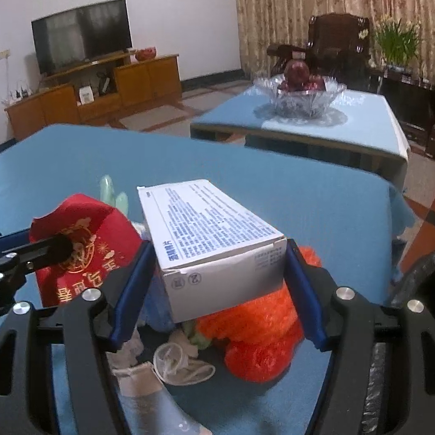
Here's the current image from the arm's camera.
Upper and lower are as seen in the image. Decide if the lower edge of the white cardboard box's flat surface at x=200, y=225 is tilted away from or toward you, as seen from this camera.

Toward.

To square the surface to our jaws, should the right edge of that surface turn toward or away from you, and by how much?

Turn it 5° away from me.

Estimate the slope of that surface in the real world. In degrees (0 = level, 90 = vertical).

12°.

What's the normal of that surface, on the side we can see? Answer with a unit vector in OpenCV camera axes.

(-0.08, -0.88, -0.47)

